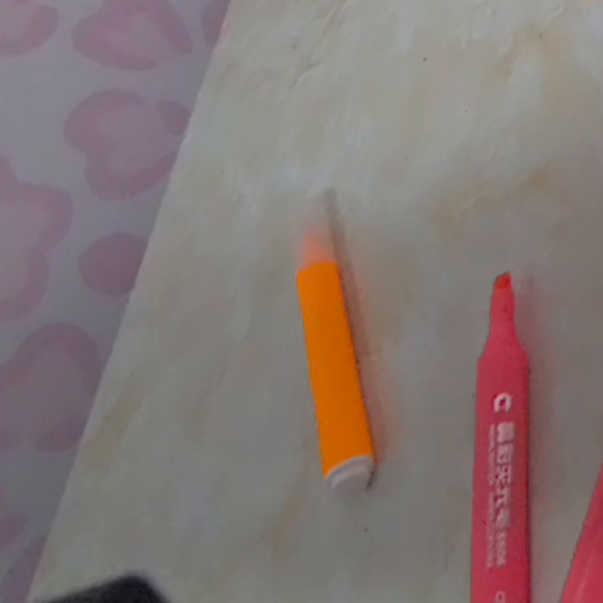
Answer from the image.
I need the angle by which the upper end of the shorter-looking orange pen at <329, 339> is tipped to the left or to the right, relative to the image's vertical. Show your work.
Ends: upper <309, 196>; lower <351, 490>
Result: left by 8 degrees
